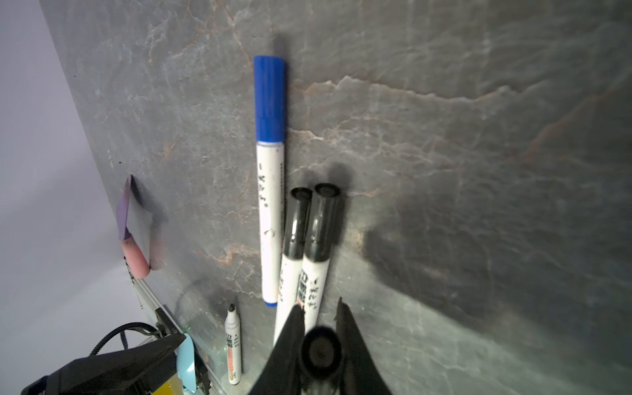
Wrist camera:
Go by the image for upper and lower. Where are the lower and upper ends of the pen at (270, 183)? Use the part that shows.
(271, 306) and (268, 56)
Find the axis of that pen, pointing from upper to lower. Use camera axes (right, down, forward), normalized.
(-0.07, 0.90, 0.43)
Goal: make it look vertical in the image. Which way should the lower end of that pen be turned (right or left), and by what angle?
turn it 1° left
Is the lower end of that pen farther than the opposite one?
yes
